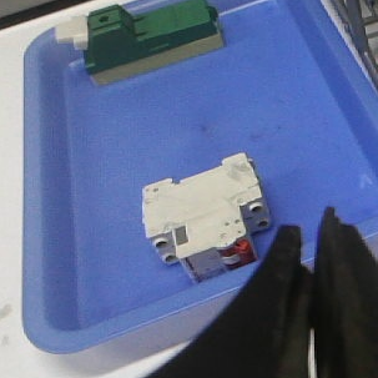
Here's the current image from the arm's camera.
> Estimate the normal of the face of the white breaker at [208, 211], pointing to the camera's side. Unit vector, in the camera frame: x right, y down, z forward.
[-0.30, -0.58, -0.76]
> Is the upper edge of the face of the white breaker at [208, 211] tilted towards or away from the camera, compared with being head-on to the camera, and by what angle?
away by 35 deg
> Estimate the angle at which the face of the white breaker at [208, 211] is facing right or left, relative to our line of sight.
left by 20 deg
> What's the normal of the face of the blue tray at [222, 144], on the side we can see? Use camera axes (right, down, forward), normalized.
[-0.31, -0.59, -0.75]
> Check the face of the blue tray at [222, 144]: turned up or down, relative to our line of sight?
up
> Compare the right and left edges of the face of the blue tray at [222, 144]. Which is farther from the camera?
left
